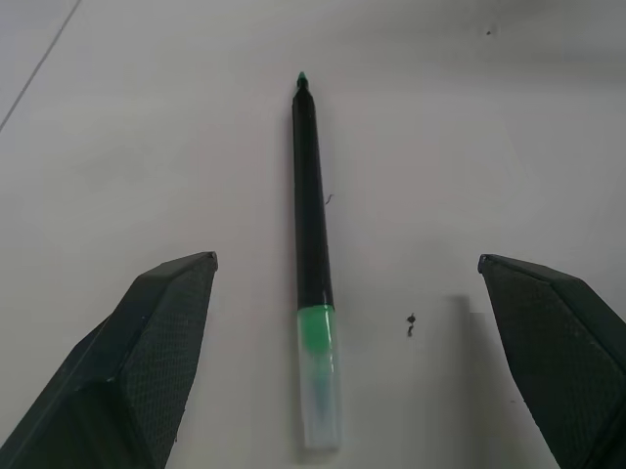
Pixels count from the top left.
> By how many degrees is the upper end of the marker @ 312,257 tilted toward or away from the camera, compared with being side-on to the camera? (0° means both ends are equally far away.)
away from the camera by 33°
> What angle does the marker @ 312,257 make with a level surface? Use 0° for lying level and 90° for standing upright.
2°
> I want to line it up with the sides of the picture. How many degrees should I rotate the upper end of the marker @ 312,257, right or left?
turn it right by 3°
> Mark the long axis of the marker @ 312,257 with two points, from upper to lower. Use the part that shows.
301,72 and 324,450
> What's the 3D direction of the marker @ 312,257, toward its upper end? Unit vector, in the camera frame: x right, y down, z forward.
[-0.05, -0.87, 0.49]
